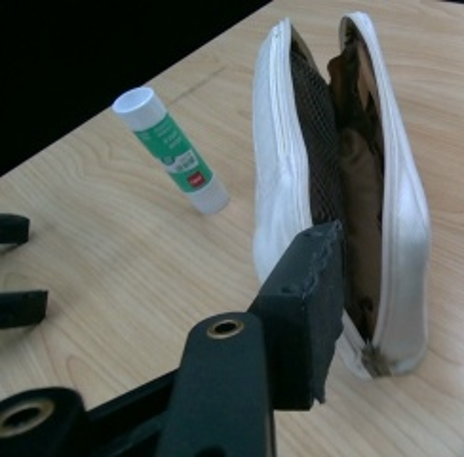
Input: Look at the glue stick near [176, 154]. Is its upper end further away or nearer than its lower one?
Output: nearer
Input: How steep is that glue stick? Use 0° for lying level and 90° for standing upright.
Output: 89 deg
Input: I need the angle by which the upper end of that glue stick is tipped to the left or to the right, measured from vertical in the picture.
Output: 39 deg left
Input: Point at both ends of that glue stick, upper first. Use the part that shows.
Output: [126, 92] and [220, 209]
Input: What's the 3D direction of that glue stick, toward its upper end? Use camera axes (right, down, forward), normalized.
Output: x=-0.47, y=-0.61, z=-0.64
